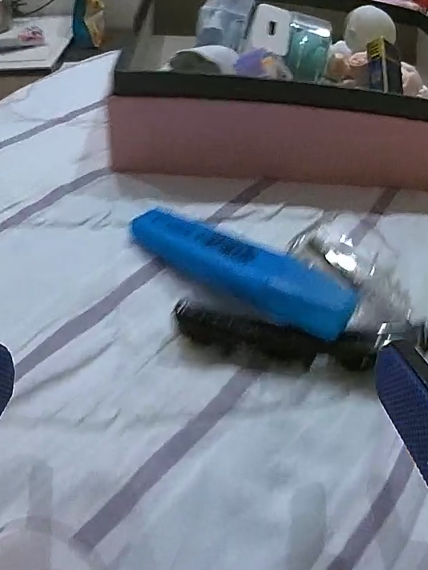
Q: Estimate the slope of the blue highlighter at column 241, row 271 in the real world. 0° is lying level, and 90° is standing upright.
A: 13 degrees
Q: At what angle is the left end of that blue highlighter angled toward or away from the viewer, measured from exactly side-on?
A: away by 30 degrees
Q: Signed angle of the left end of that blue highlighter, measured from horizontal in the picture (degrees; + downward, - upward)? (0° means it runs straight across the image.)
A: -25
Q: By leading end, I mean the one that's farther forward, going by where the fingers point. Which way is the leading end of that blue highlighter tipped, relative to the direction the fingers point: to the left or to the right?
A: left
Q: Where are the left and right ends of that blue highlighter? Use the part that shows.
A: column 132, row 219 and column 349, row 321
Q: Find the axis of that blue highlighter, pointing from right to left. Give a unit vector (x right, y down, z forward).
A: x=-0.77, y=-0.40, z=0.50
